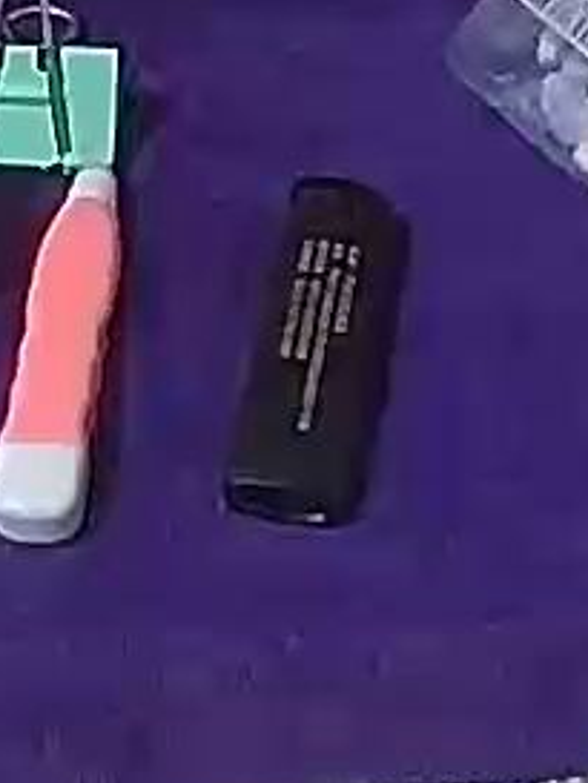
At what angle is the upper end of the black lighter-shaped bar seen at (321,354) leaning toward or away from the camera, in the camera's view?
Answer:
Away by 41 deg.
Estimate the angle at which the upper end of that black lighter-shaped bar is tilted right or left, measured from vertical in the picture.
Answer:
Right by 9 deg.
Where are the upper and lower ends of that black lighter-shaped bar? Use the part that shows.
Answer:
(348,180) and (294,528)
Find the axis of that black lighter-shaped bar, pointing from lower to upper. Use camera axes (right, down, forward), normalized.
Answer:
(0.13, -0.76, 0.63)
